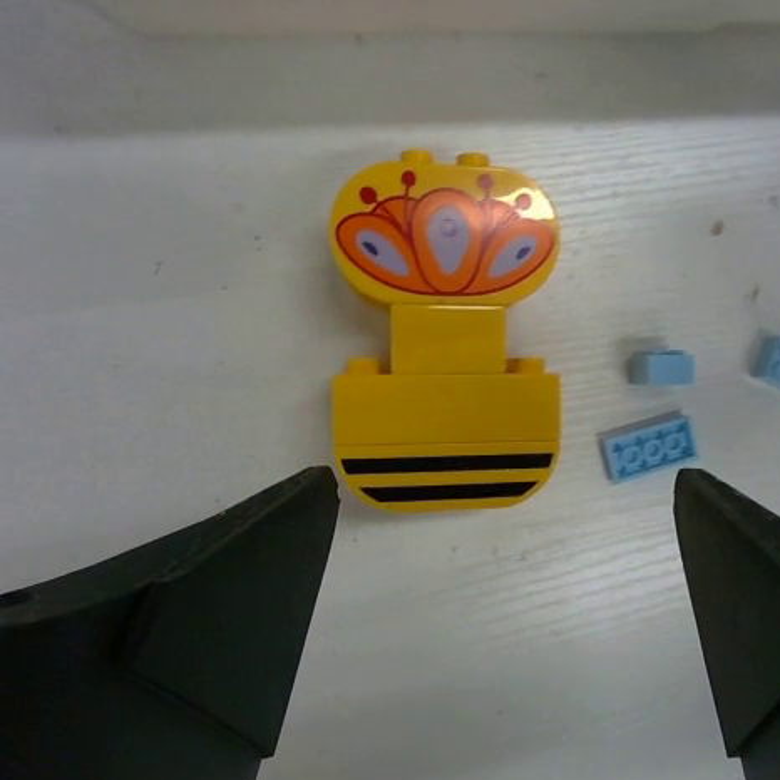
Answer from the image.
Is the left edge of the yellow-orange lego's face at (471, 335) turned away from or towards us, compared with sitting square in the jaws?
Towards

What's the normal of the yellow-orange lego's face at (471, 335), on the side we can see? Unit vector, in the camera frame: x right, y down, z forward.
x=-0.01, y=0.03, z=-1.00

